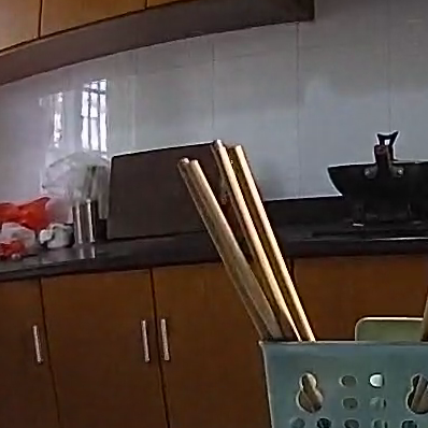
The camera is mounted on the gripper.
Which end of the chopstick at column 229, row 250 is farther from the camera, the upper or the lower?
The lower end
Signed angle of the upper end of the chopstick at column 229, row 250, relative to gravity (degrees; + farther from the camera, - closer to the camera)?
-19
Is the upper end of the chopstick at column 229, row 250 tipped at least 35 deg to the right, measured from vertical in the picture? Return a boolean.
False
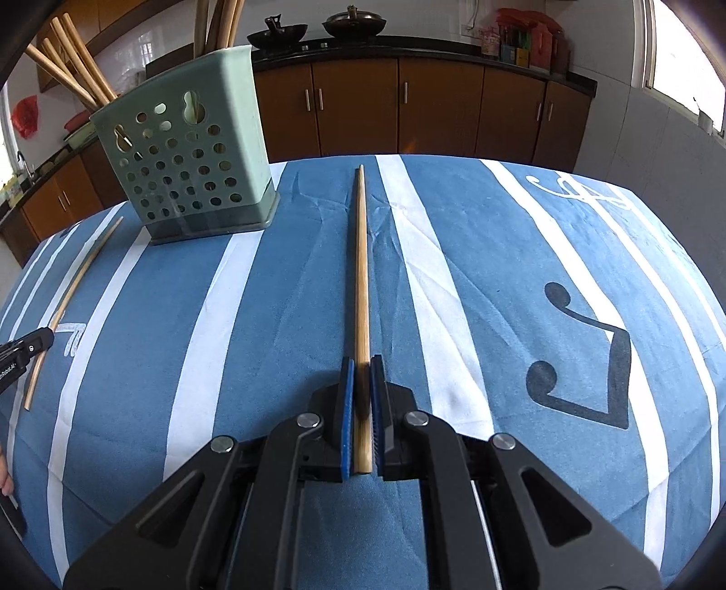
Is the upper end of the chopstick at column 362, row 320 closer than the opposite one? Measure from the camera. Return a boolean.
False
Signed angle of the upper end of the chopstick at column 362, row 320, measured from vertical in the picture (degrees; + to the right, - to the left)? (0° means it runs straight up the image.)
0
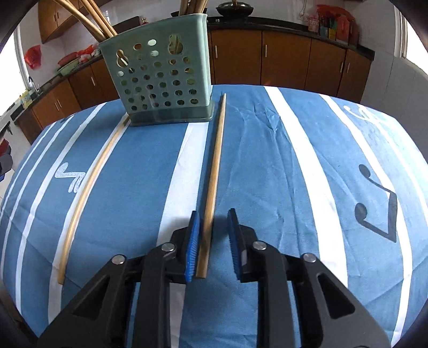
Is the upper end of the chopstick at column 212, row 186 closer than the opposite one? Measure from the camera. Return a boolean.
False
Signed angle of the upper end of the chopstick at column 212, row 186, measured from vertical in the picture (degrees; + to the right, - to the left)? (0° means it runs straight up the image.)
8
